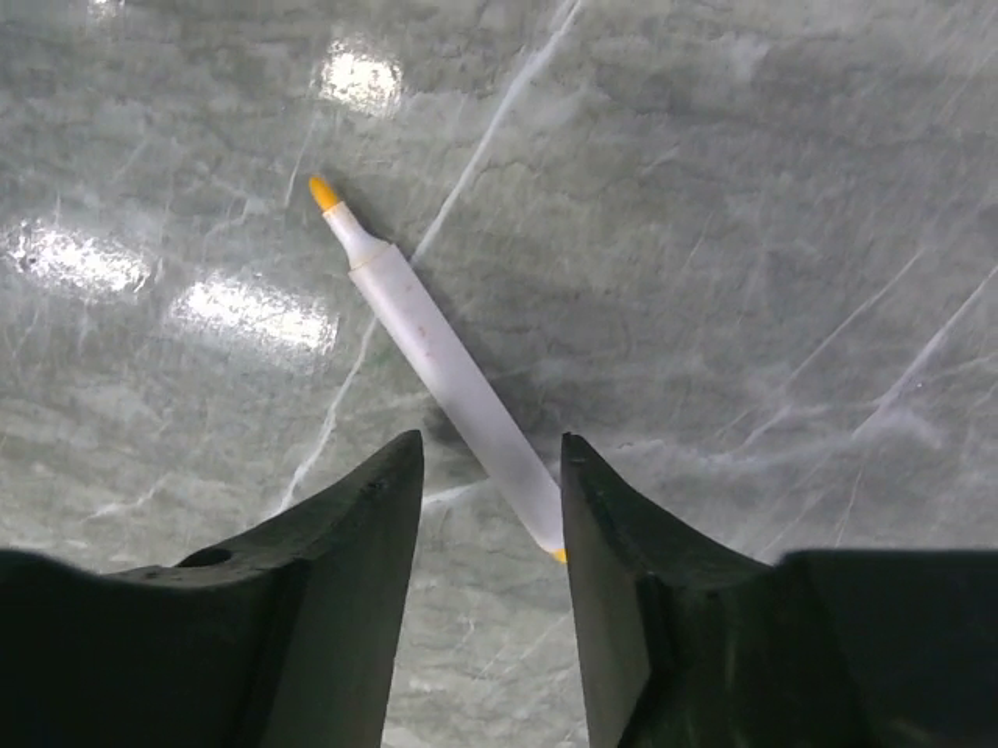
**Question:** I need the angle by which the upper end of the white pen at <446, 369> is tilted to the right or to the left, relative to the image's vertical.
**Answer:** To the left by 35 deg

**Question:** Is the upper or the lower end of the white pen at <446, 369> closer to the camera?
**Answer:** The upper end

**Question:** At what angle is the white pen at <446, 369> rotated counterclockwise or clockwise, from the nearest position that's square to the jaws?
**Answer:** Counterclockwise by 33 deg

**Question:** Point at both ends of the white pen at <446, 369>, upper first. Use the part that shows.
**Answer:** <314, 176> and <574, 553>

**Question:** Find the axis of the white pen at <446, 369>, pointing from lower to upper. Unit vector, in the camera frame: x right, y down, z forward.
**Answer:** [-0.51, -0.78, -0.35]

